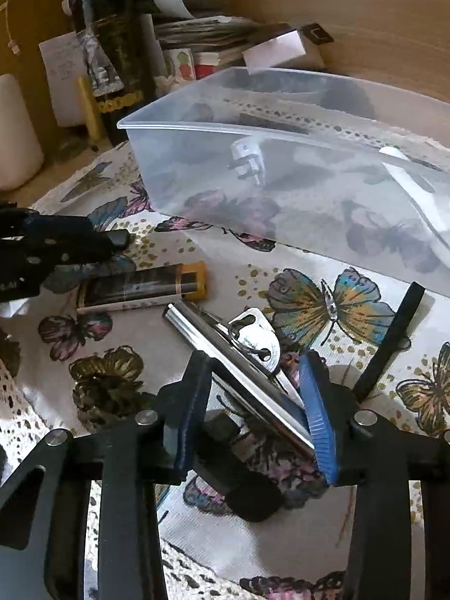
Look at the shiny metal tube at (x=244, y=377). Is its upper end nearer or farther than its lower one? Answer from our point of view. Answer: farther
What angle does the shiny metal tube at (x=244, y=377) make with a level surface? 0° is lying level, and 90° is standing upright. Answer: 0°
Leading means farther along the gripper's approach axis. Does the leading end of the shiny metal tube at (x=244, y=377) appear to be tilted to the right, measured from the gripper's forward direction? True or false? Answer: false
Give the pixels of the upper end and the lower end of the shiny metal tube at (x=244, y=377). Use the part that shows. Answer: (x=175, y=298) and (x=317, y=453)
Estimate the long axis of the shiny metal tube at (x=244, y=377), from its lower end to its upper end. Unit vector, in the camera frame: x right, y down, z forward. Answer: [-0.60, -0.61, 0.52]
